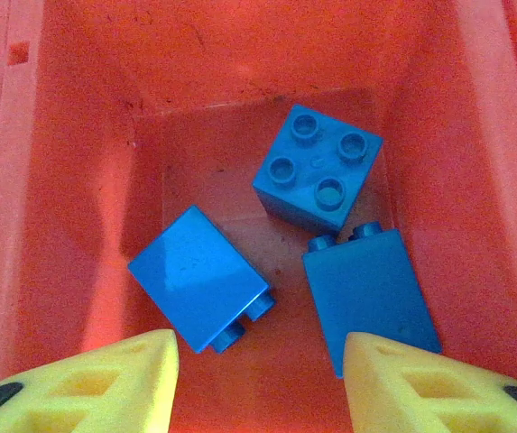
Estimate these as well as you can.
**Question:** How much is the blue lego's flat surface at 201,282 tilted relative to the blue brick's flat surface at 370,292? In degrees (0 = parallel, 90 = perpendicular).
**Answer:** 2 deg

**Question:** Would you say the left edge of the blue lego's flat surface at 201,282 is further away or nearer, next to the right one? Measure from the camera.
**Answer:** further away

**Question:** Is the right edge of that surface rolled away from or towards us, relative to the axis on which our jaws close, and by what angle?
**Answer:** towards us by 7 deg

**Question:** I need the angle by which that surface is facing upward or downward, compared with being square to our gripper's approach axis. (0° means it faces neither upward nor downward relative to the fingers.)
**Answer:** upward by 38 deg

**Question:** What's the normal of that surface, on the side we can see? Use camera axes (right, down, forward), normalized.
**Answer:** (-0.12, -0.21, -0.97)

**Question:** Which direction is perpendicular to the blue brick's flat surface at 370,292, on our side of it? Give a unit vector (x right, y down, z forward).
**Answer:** (-0.15, -0.24, -0.96)

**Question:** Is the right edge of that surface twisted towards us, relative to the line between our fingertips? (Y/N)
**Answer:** Y

